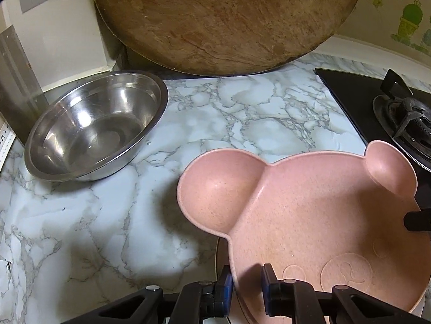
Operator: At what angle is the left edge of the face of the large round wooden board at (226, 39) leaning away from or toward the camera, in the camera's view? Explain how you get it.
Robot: Normal (right, down, forward): [0.21, 0.78, -0.59]
Result: Toward the camera by 14°
